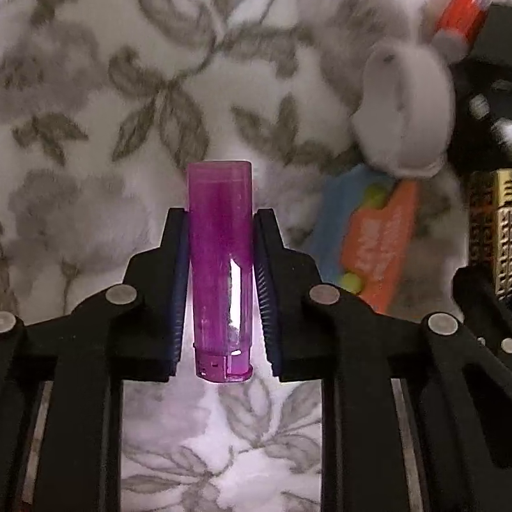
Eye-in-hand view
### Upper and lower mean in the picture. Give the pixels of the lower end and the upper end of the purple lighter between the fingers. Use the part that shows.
(221, 382) and (219, 161)

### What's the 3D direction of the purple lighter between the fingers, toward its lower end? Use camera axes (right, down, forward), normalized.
x=-0.01, y=0.92, z=0.38

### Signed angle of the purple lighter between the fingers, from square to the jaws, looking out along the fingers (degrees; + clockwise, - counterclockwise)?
-1

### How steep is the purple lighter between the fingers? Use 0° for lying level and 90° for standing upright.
15 deg.

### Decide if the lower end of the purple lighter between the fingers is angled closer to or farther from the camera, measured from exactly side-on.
Farther.

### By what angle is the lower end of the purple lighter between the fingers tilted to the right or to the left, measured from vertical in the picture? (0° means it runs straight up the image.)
Right by 1 deg.

